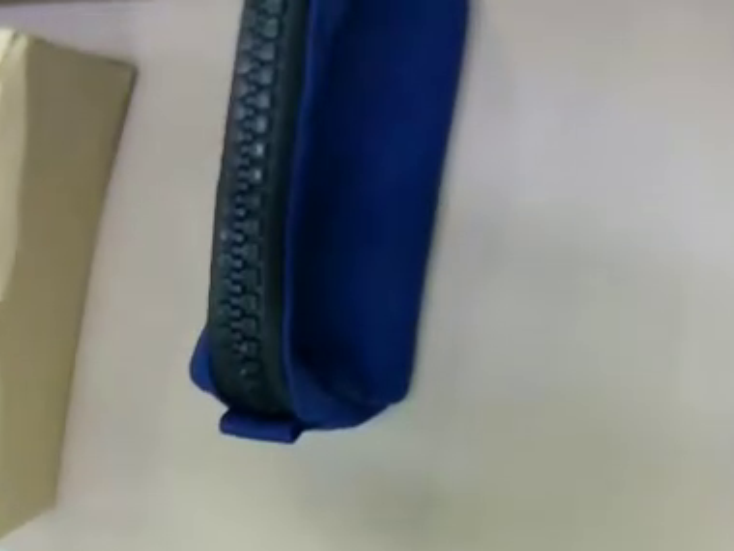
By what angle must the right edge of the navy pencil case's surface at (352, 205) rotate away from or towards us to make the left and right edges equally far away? Turn it towards us by 45 degrees
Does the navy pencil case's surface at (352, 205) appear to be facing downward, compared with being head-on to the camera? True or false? True
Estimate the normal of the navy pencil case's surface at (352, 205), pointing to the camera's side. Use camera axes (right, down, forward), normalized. (0.71, 0.23, -0.66)
